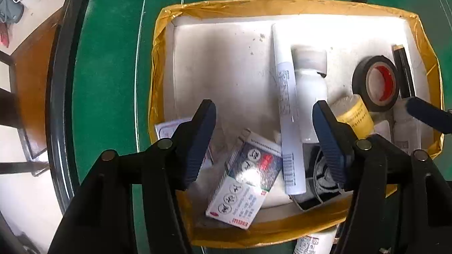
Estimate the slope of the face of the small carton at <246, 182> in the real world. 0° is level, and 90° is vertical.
2 deg
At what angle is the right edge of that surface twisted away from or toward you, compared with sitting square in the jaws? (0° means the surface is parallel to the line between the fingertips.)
away from me by 13 deg
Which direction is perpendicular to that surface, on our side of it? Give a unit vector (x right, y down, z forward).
[0.05, 0.06, -1.00]
